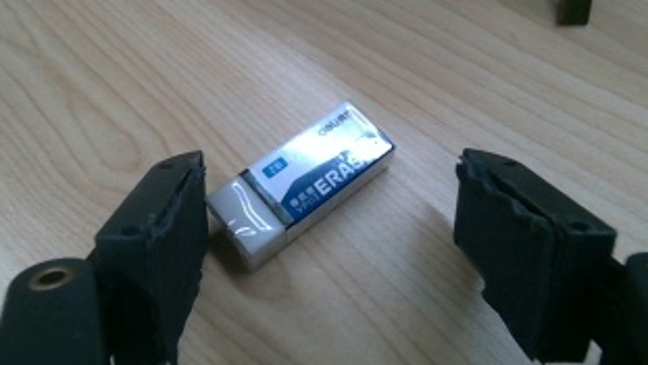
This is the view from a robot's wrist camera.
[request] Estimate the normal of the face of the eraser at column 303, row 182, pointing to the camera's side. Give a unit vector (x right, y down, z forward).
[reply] (0.07, -0.38, -0.92)
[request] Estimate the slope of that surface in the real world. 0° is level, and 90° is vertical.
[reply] 3 degrees
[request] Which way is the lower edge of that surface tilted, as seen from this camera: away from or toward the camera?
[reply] Toward
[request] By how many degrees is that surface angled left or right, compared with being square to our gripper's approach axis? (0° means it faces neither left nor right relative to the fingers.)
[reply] Right by 1 degree
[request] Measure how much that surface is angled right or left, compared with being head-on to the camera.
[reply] Right by 2 degrees
